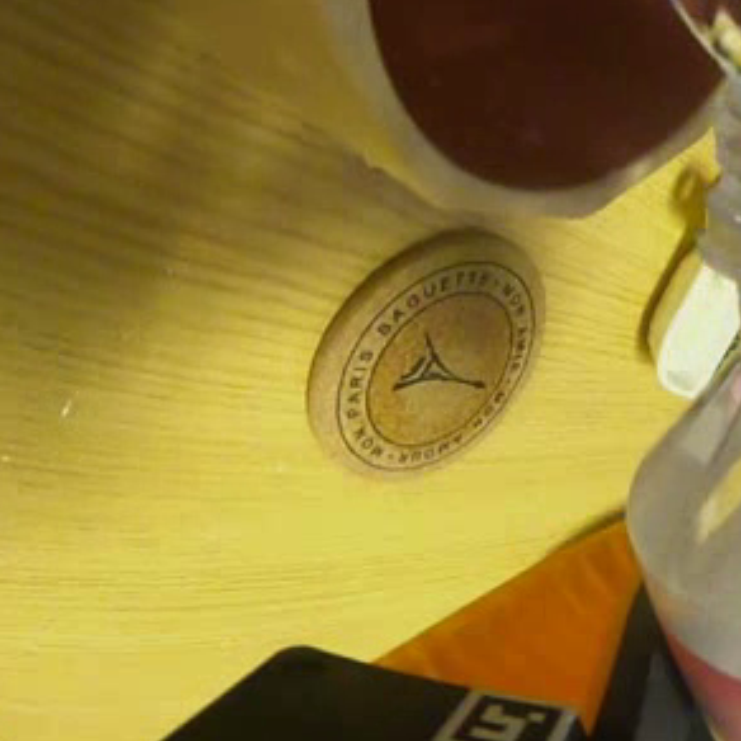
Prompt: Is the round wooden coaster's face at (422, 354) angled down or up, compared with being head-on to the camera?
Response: Down

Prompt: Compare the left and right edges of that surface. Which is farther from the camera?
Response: Right

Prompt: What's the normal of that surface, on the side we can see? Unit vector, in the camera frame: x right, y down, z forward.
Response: (0.62, 0.47, -0.63)

